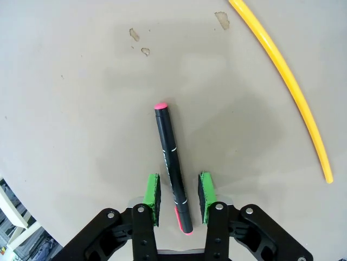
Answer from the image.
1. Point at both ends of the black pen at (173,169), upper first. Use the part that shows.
(160,103) and (187,234)
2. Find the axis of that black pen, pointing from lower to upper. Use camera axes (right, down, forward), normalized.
x=-0.18, y=-0.92, z=-0.34
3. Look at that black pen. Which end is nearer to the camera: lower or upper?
The upper end
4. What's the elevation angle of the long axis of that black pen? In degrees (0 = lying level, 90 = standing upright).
2 degrees
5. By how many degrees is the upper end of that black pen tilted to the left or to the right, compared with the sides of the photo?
12 degrees to the left
